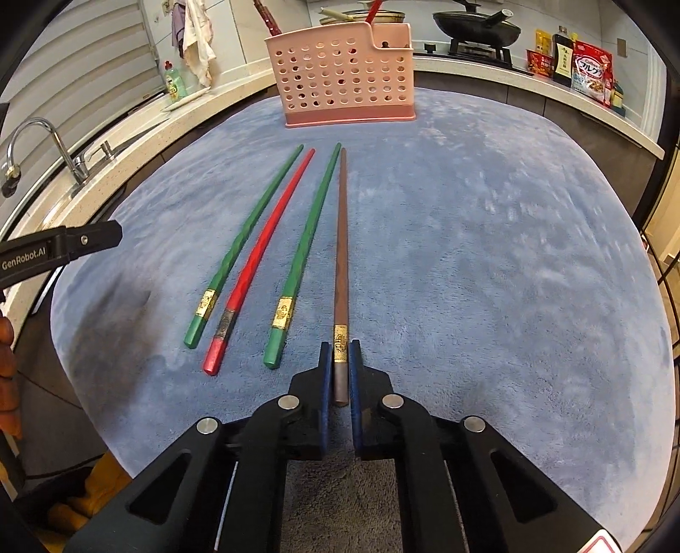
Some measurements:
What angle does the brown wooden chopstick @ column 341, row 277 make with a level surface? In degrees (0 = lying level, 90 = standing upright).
1°.
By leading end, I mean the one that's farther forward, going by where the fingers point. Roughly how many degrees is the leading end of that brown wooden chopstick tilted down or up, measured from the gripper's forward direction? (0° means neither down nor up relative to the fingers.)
38° up.
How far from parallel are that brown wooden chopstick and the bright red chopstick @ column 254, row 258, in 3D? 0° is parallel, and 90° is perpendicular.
9°.
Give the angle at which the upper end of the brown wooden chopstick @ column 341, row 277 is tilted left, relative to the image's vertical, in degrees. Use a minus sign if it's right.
-1
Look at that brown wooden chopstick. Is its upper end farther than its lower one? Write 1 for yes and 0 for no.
1
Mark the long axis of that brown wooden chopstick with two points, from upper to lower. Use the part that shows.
column 343, row 148 and column 340, row 406
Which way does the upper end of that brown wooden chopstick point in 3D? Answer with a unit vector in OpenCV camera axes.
[0.01, -0.78, 0.63]
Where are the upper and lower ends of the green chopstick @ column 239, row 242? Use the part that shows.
column 302, row 144 and column 188, row 347
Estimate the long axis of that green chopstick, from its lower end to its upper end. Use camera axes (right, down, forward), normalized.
[0.19, -0.79, 0.59]
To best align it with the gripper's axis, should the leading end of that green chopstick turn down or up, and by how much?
Turn it 41° down.
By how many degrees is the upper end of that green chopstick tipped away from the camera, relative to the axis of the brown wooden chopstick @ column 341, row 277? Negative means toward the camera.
-7
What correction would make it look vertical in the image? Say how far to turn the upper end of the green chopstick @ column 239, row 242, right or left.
Turn it 29° left.
